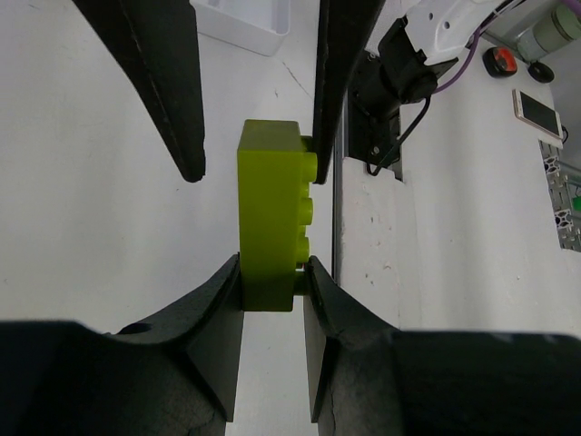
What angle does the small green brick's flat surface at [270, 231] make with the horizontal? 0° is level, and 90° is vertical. 54°
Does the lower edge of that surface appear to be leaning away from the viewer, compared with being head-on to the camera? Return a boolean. True
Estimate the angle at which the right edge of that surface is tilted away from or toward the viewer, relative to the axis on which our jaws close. Away by 2°
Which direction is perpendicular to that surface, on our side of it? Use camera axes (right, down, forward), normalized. x=0.03, y=0.53, z=-0.85
